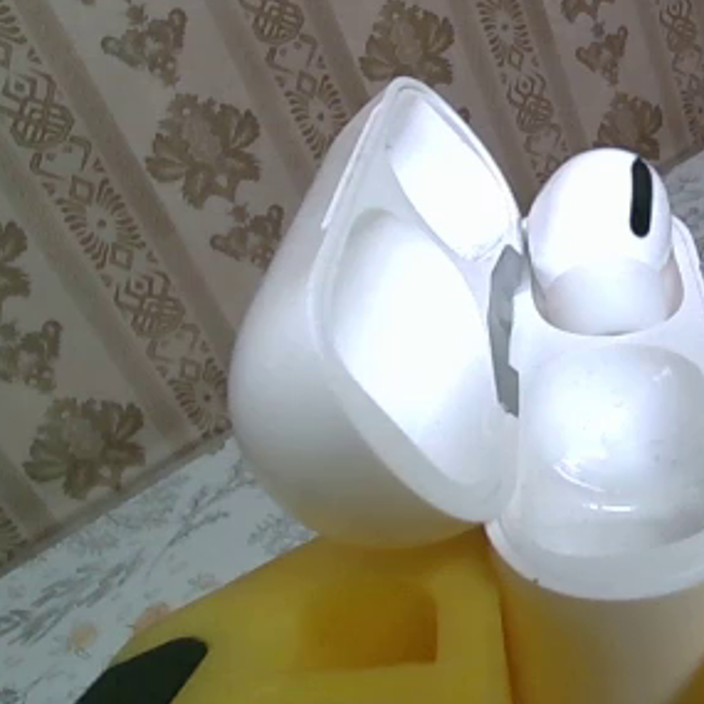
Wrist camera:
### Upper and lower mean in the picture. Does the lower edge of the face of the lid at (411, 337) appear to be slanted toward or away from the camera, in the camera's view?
Toward.

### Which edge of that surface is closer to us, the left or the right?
Left.

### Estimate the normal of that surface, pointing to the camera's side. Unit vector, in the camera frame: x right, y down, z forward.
x=0.71, y=-0.51, z=-0.48

